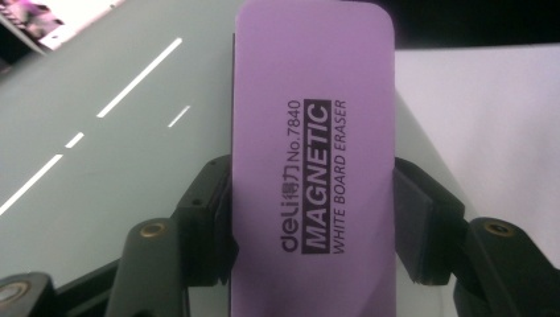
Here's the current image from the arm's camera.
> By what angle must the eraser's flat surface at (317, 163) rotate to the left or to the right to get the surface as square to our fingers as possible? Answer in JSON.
{"turn": "left", "degrees": 3}
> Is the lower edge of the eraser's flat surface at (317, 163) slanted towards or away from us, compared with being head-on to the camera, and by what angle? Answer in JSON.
{"direction": "away", "degrees": 1}
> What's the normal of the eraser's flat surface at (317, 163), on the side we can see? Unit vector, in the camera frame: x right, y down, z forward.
x=0.05, y=0.00, z=-1.00
